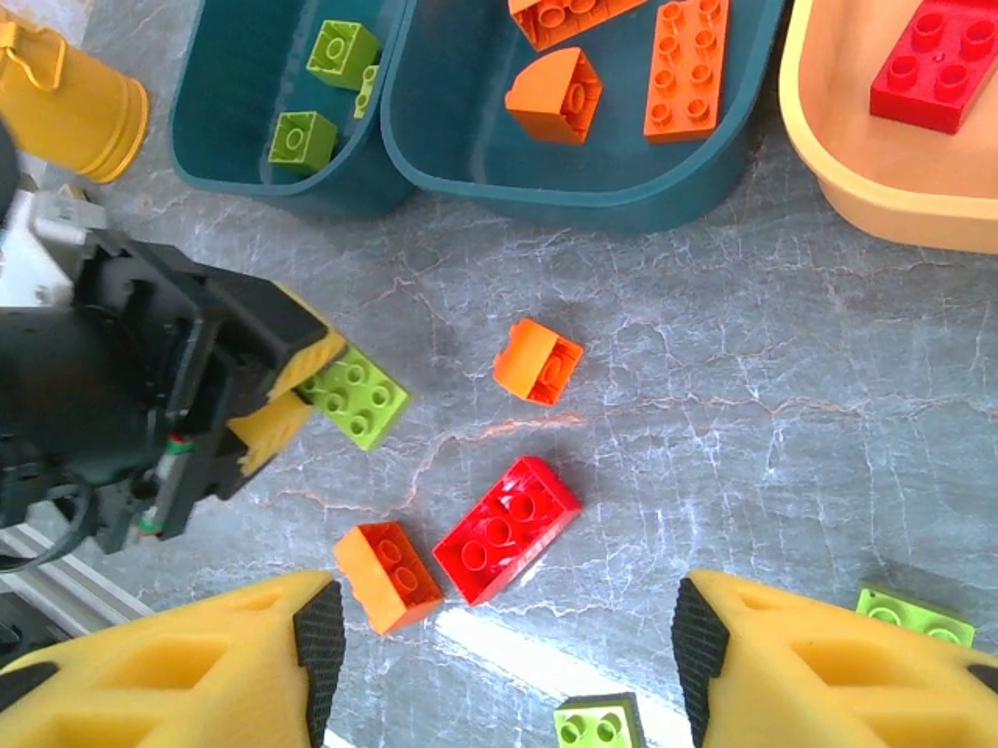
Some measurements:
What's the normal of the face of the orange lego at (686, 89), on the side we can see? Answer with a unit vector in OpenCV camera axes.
[-0.47, -0.15, -0.87]
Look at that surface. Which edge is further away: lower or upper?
The upper edge.
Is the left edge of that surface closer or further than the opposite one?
Further.
